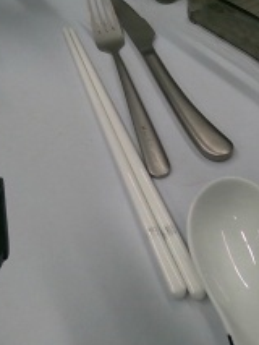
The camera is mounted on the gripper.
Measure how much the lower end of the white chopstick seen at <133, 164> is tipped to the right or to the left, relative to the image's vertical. Right by 26 deg.
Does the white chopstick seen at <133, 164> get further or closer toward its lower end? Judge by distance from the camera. Closer.
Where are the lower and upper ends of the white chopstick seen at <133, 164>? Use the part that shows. <200, 299> and <66, 29>
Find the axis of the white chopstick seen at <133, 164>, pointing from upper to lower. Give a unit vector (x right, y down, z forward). (0.34, 0.71, -0.62)
